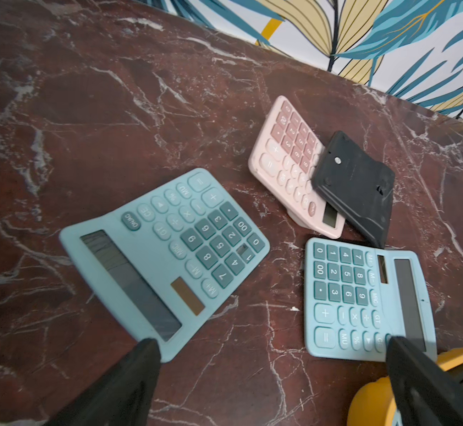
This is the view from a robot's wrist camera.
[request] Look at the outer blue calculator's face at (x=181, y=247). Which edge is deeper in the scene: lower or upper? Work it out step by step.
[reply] Normal (right, down, forward): [0.34, -0.47, -0.81]
Result: The upper edge.
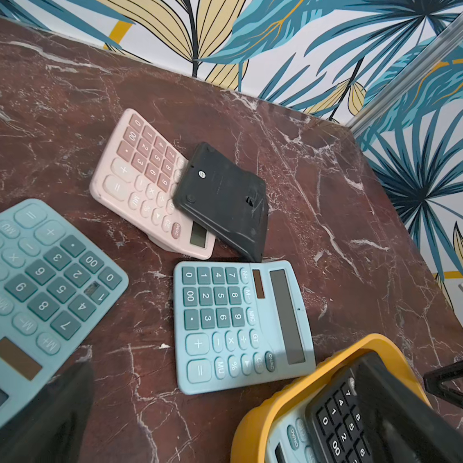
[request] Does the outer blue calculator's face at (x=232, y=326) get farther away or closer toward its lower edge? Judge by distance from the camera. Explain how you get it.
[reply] Normal (right, down, forward): [0.39, -0.47, -0.79]
Result: Closer.
